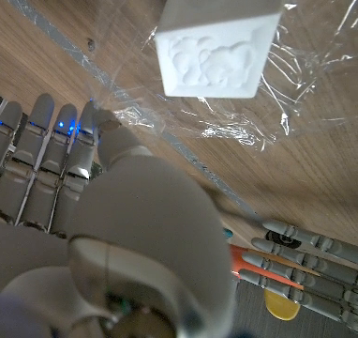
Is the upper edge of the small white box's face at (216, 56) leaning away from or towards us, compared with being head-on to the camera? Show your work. Normal (right, down, forward): [-0.28, 0.86, -0.42]
Result: Towards us.
